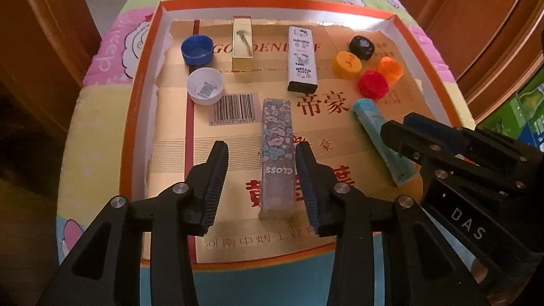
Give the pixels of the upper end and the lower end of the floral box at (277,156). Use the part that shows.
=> (275,98) and (278,215)
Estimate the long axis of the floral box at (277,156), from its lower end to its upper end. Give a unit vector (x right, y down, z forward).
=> (-0.01, -0.90, 0.43)
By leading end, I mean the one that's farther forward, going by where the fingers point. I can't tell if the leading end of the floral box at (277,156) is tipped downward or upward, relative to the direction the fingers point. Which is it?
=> Upward
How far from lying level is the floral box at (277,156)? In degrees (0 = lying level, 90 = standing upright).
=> 7 degrees
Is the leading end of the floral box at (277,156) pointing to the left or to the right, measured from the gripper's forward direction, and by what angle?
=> 1 degree to the right
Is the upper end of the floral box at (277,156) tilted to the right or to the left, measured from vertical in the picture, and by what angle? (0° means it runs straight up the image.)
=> 2 degrees to the left
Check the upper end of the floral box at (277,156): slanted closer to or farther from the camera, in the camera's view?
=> Farther from the camera
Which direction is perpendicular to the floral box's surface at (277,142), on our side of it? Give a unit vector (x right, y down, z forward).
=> (0.11, -0.45, -0.88)
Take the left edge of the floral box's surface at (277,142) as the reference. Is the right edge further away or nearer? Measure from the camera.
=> Further away
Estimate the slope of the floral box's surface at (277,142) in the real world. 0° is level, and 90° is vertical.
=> 8 degrees
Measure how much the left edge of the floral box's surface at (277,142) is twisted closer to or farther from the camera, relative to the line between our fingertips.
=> 4 degrees closer to the camera
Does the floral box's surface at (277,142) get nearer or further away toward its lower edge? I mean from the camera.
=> Nearer
